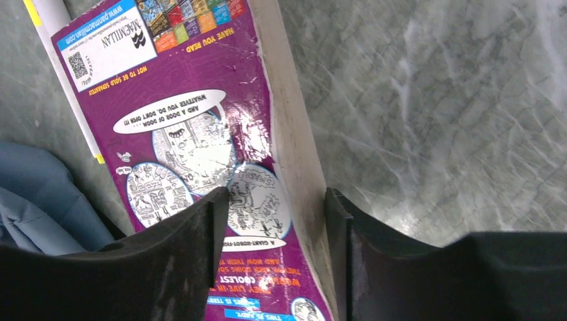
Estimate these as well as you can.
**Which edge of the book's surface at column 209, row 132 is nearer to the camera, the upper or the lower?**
upper

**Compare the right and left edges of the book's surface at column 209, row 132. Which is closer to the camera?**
right

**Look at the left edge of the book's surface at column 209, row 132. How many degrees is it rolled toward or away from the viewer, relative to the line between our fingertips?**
20 degrees away

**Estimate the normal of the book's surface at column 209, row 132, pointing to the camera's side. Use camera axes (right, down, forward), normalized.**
(-0.36, 0.31, -0.88)

